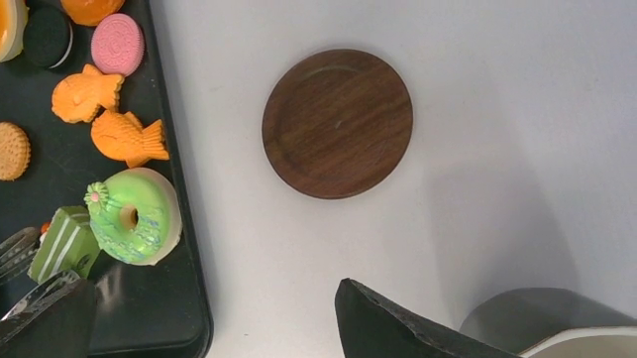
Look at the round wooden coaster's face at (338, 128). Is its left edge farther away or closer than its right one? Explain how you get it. Normal (right, down, forward): [-0.18, -0.05, -0.98]
Result: farther away
